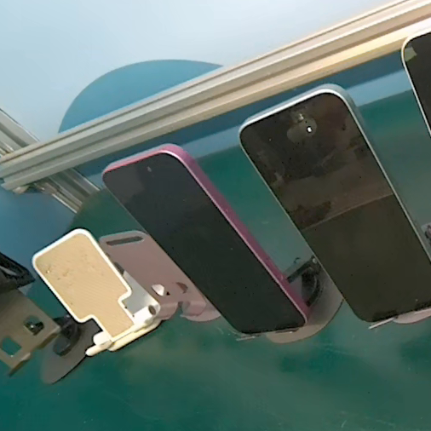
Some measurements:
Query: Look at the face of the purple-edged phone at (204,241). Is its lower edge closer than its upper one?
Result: no
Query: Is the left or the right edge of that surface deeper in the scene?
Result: left
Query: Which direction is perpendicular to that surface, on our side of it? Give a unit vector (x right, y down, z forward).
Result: (-0.48, 0.63, -0.61)
